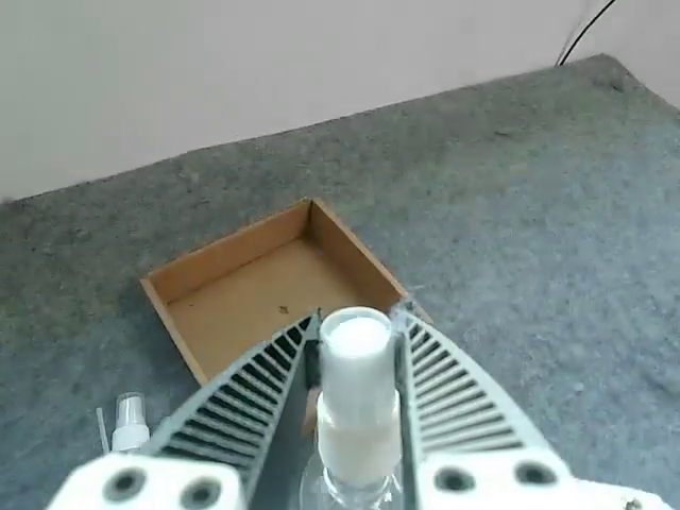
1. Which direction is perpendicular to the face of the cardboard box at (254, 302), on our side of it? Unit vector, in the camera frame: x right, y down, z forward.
[0.07, -0.60, -0.80]
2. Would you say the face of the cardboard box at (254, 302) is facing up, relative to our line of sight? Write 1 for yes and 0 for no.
1
